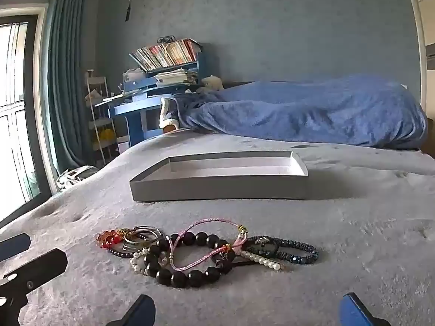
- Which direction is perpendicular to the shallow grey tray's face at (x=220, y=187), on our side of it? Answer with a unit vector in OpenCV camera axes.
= [-0.17, 0.26, -0.95]
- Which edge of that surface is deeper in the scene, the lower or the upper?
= lower
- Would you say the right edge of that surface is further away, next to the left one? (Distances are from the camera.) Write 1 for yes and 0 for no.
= 0
